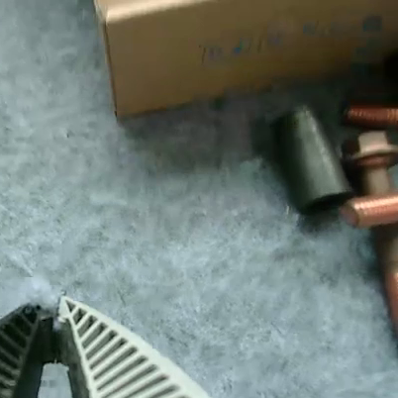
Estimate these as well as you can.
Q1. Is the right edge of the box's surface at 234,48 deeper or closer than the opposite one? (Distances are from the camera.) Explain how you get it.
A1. Normal (right, down, forward): x=0.22, y=0.90, z=-0.37
Result: Deeper.

